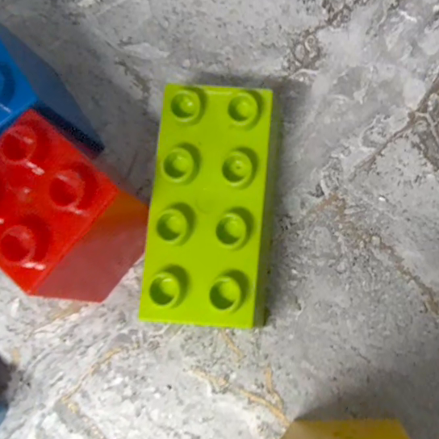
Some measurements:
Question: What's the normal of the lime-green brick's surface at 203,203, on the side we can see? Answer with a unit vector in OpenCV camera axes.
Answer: (-0.21, -0.20, -0.96)

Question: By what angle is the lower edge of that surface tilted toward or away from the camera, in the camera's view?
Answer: 14° toward.

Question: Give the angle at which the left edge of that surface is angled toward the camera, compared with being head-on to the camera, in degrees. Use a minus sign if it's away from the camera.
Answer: -14

